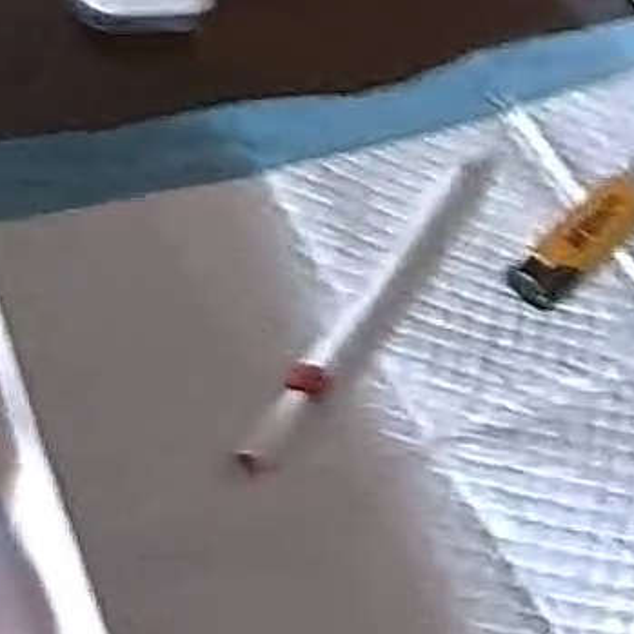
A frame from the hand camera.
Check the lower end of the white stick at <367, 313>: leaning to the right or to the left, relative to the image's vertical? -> Left.
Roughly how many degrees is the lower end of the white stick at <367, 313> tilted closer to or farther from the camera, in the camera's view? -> 38° closer.
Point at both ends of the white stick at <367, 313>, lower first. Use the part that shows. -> <238, 466> and <490, 152>
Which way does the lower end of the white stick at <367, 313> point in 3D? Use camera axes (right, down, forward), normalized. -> [-0.52, 0.63, -0.58]
